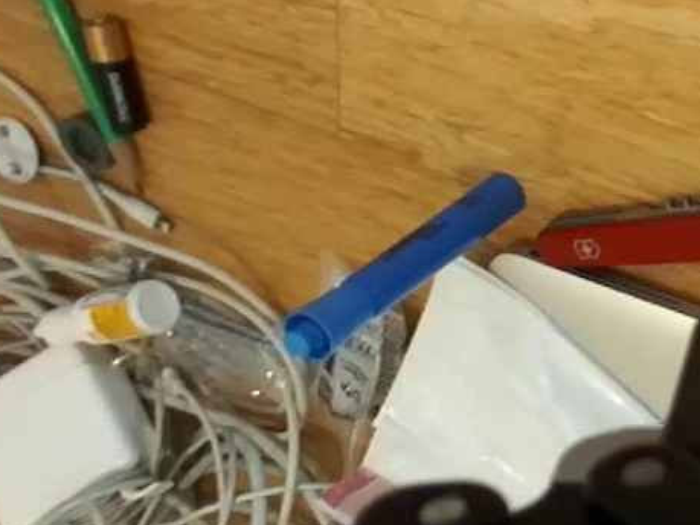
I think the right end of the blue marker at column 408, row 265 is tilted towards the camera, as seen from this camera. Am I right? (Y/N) N
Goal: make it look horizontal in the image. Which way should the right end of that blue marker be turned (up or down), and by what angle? Turn it down by 36°
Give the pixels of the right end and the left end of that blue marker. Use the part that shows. column 520, row 184 and column 287, row 353
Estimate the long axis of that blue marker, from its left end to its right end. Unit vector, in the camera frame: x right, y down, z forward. [0.60, -0.44, 0.67]
